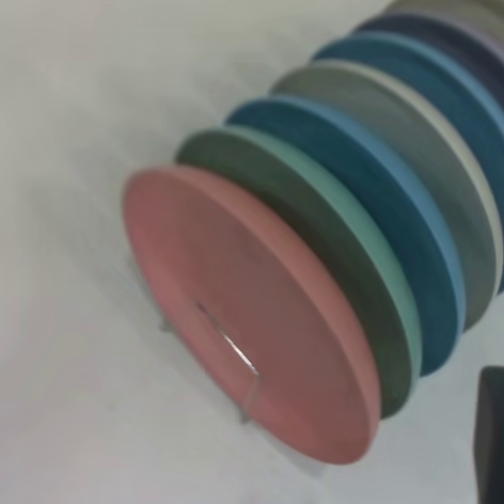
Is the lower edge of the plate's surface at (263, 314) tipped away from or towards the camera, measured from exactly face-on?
Away from the camera.

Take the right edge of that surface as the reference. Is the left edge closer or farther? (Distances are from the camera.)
Farther.

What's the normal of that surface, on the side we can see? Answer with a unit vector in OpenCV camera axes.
[-0.74, 0.55, -0.39]

